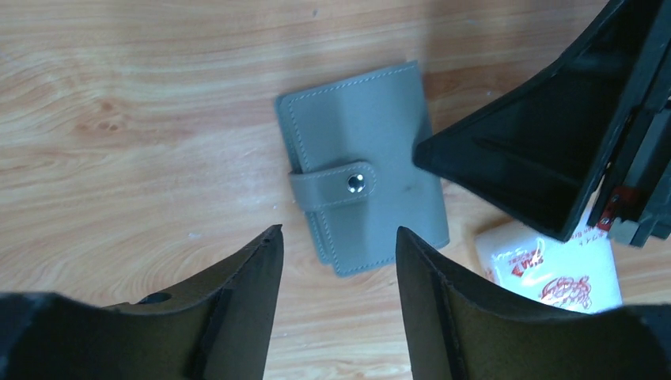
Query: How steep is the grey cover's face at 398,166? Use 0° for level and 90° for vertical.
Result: 4 deg
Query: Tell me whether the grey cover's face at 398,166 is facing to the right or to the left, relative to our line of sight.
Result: To the right
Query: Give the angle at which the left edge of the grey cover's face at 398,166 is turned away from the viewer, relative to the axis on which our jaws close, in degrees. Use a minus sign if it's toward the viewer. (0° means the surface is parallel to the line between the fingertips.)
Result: -5
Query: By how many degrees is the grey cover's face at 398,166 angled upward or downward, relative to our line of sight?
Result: 8 deg downward
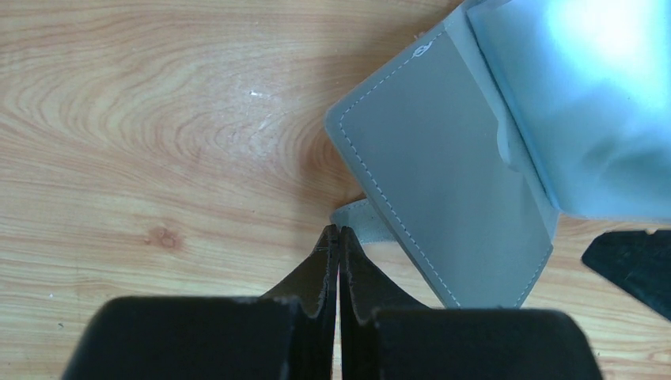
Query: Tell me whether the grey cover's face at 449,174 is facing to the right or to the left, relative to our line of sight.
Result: To the right
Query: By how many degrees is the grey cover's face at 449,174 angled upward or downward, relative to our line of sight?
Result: 5 deg upward
